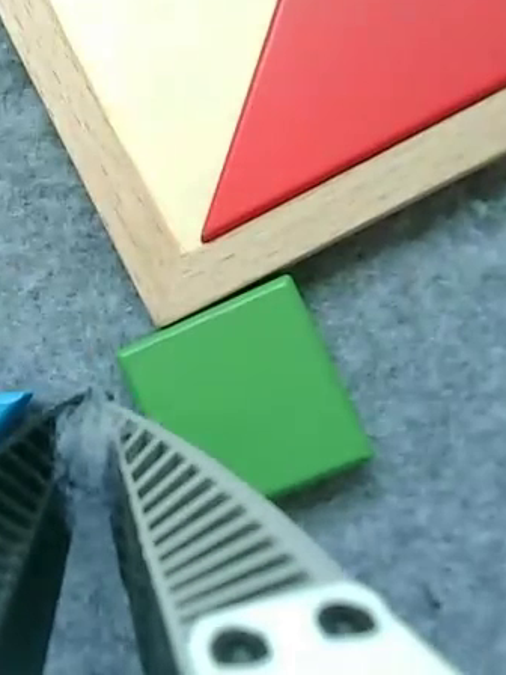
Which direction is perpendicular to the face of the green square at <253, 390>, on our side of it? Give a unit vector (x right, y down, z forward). [0.01, -0.02, -1.00]
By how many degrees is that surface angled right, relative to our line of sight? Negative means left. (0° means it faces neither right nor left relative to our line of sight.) 0
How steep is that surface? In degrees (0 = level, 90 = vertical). 1 degree.
